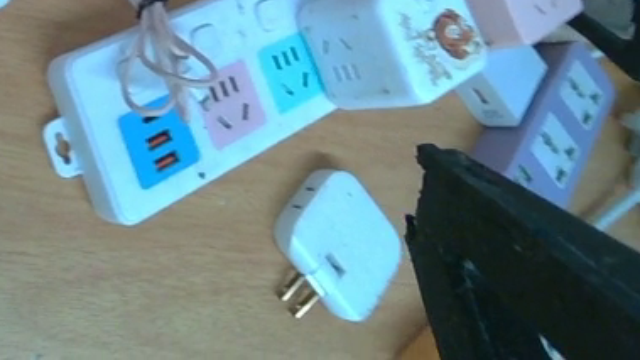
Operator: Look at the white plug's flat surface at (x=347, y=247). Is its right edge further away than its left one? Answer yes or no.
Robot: yes
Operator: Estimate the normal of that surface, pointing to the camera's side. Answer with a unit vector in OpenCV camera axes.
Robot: [0.63, 0.04, -0.77]
